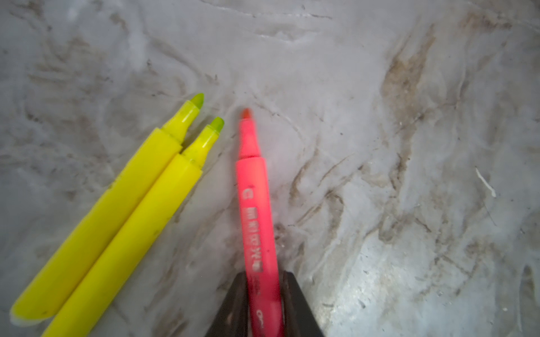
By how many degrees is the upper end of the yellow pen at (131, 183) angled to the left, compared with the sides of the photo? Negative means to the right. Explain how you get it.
Ends: upper (203, 94); lower (19, 325)
Result: -39
